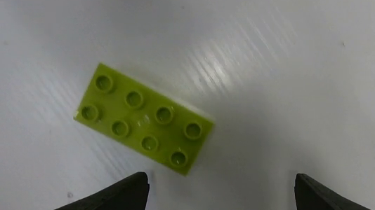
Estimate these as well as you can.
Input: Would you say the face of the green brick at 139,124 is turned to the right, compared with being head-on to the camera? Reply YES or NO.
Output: NO
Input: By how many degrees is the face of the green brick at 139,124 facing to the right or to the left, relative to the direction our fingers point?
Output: 6° to the right
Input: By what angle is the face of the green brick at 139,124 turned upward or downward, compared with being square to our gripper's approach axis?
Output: 44° upward
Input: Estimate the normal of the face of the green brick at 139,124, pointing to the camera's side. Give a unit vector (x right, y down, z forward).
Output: x=-0.08, y=-0.04, z=-1.00
